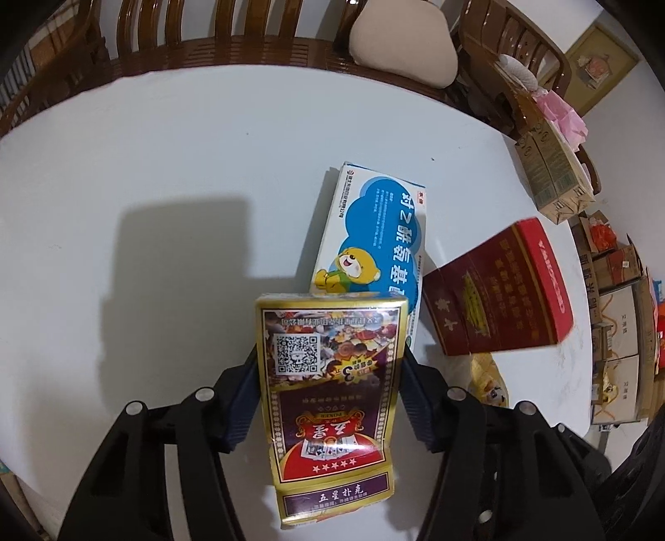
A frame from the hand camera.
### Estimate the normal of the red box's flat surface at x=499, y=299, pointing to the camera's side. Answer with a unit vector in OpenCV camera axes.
x=-0.92, y=0.26, z=-0.30

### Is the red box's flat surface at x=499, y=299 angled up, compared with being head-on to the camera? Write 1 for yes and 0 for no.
0

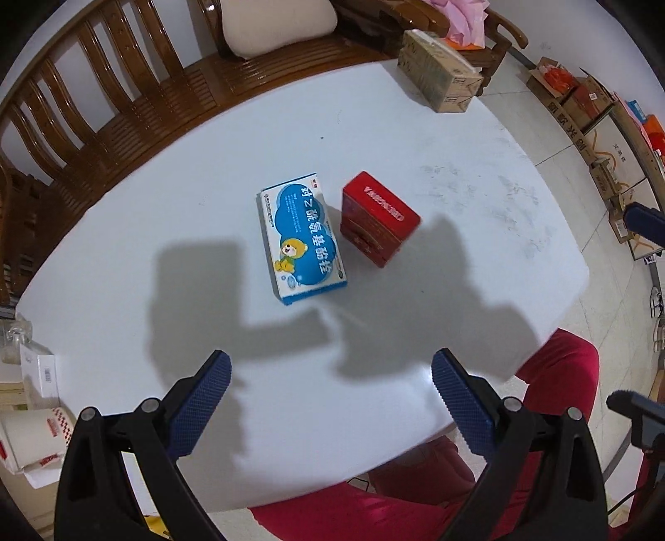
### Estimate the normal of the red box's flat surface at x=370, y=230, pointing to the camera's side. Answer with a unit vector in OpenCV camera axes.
x=-0.69, y=0.71, z=-0.13

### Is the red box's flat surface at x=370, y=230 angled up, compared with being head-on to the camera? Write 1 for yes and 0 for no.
0

